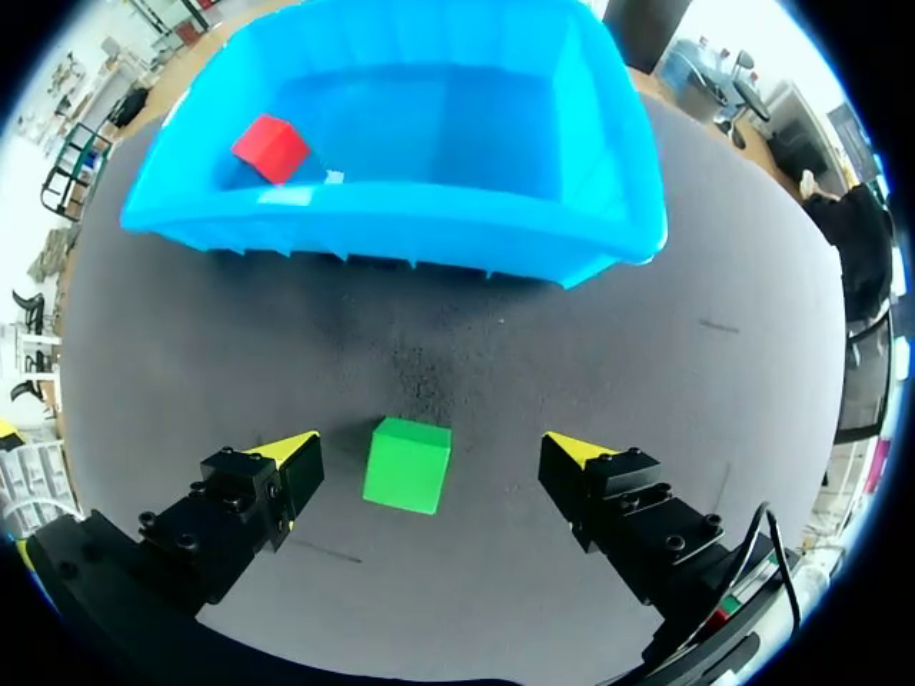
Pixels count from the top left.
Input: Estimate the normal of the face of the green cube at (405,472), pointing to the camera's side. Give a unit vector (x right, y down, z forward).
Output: x=0.06, y=-0.05, z=-1.00
